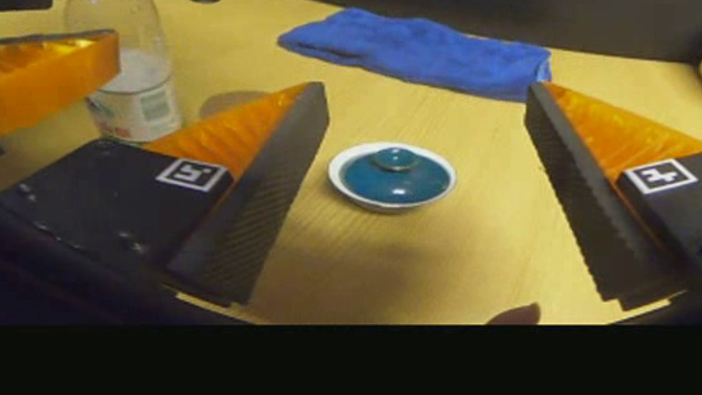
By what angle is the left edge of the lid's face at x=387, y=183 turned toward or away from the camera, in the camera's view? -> 1 deg away from the camera
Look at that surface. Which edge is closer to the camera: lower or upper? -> The lower edge
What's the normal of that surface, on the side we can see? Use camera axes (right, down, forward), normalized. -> x=-0.08, y=-0.49, z=-0.87
